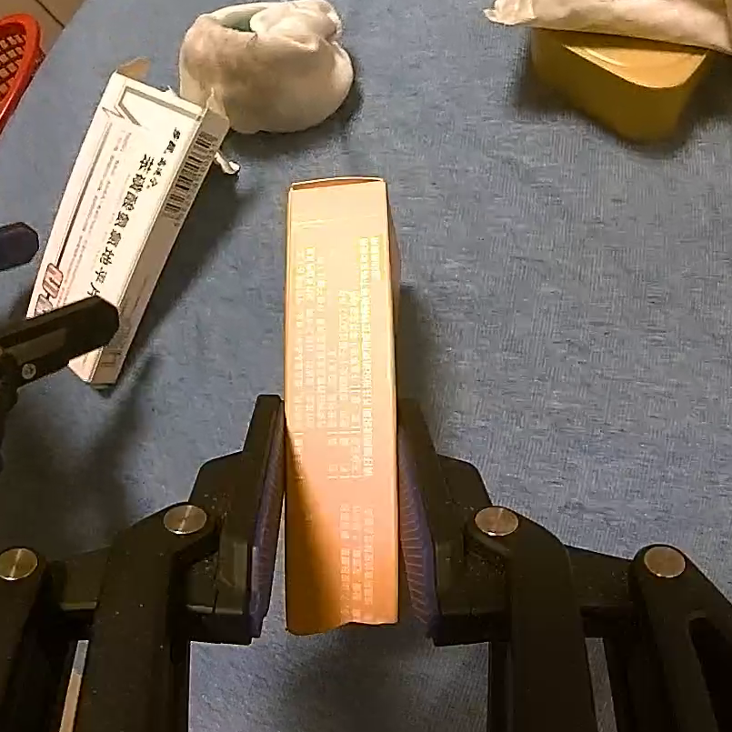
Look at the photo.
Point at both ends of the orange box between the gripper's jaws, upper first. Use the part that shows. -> (341, 177) and (343, 635)
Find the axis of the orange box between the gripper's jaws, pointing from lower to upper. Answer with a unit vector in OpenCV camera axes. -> (-0.02, -0.97, 0.23)
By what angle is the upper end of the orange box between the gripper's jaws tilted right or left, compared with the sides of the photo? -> 0 degrees.
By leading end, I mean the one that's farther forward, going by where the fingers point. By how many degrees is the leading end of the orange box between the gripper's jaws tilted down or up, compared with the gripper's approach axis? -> Up by 51 degrees.
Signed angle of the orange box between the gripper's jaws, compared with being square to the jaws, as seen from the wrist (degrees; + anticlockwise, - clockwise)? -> 0
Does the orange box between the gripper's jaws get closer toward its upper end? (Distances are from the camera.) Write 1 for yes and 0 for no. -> 0
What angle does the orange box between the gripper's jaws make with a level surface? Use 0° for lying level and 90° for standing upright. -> 0 degrees.
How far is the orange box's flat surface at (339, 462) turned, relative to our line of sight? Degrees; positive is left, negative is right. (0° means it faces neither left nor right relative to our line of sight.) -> 8
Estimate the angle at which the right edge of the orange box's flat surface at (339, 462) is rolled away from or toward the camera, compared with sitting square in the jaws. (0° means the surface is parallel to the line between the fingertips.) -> Toward by 9 degrees.
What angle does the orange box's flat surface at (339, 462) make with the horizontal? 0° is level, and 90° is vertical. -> 9 degrees.
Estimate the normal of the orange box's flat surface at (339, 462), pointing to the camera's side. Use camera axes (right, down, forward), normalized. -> (-0.09, -0.24, -0.97)
